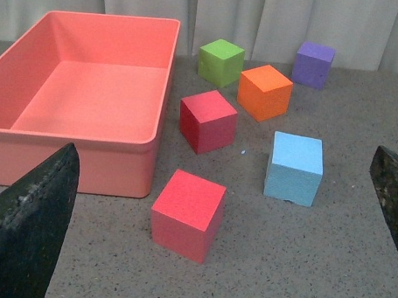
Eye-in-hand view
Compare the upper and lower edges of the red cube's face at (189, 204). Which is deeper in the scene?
upper

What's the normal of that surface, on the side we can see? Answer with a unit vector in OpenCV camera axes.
x=0.07, y=-0.71, z=-0.70

